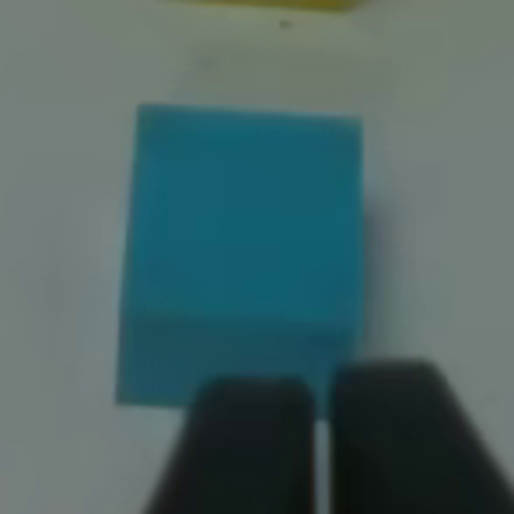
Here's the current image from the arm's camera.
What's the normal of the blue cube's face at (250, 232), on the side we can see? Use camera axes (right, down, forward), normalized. x=0.10, y=-0.45, z=-0.89
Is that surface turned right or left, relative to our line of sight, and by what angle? 6 deg right
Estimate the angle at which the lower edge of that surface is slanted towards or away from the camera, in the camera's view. 28 deg towards the camera
